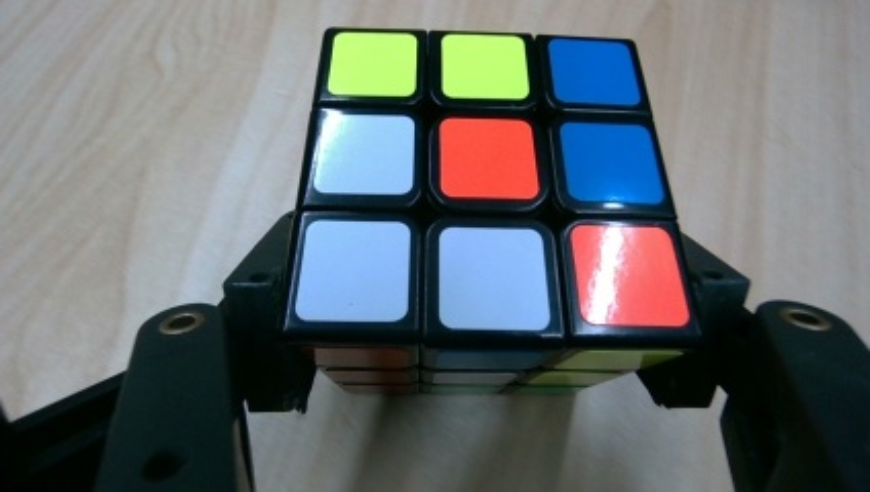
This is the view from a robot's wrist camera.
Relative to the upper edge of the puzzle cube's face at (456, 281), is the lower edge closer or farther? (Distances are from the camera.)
closer
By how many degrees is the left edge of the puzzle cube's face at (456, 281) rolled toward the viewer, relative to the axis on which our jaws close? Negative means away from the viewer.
0
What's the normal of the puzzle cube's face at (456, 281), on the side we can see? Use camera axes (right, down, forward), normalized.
[0.01, -0.40, -0.92]
